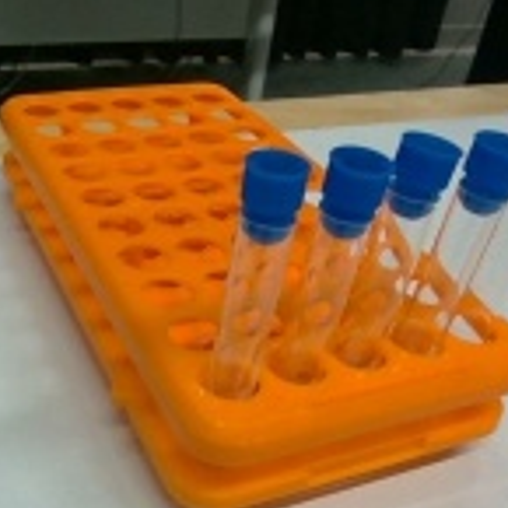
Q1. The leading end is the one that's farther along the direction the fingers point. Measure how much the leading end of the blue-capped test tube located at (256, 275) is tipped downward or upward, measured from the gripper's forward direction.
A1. 69° downward

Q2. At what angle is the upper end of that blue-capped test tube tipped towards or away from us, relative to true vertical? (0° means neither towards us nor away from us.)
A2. 2° towards us

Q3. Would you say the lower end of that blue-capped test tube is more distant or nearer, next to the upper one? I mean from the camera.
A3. More distant

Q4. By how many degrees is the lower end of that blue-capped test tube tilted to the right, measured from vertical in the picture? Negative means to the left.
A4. -12

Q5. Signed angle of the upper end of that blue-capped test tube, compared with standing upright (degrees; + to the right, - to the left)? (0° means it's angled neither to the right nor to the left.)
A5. 1

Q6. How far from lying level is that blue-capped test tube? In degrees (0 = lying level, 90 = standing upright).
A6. 88°

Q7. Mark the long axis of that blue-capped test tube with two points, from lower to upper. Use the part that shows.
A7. (229, 398) and (282, 151)

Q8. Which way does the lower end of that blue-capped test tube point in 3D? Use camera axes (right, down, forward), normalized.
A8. [-0.16, 0.81, 0.56]

